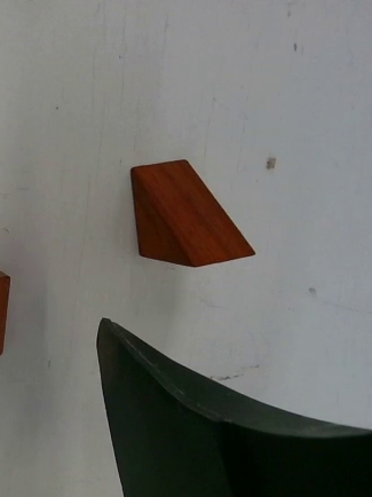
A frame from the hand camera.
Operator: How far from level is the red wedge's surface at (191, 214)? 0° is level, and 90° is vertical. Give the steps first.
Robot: Normal (right, down, forward): [0.30, -0.62, -0.73]
Up: [0.56, 0.09, -0.82]
Result: 45 degrees
